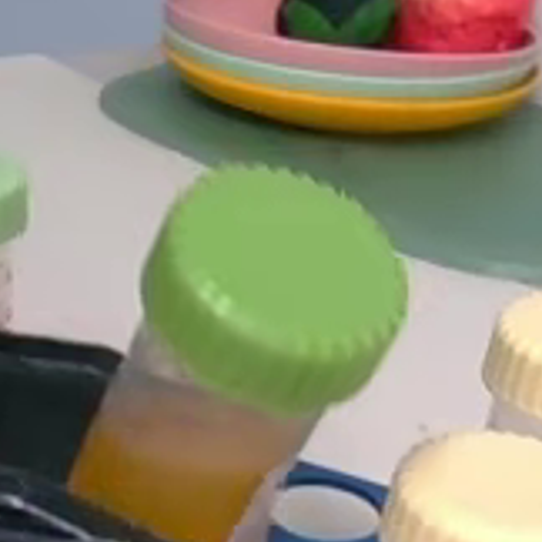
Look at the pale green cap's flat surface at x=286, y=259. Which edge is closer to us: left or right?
The left edge

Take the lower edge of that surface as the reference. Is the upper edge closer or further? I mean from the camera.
Further

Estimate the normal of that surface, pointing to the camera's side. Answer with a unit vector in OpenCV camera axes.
[0.35, -0.70, -0.62]

